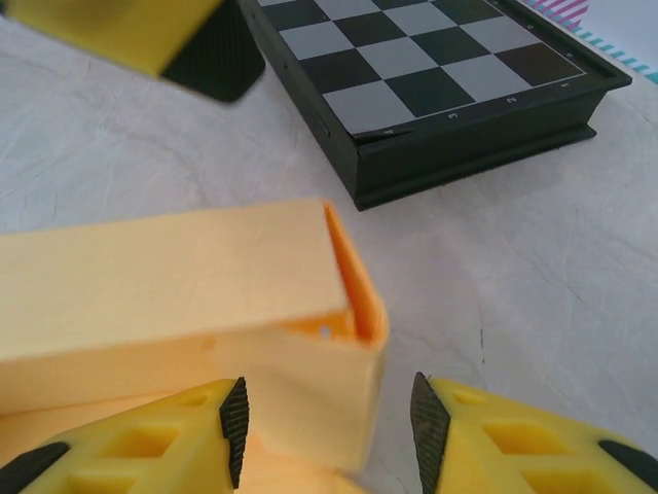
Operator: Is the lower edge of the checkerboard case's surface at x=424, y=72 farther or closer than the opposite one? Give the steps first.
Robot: Normal (right, down, forward): [0.01, -0.58, -0.81]
Result: Closer.
